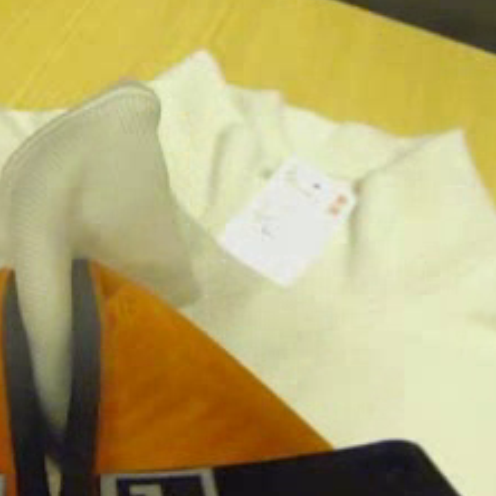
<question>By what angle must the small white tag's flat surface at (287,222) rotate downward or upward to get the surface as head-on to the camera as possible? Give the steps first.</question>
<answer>Normal (right, down, forward): (0.23, -0.30, -0.93)
Result: Turn it down by 21°</answer>
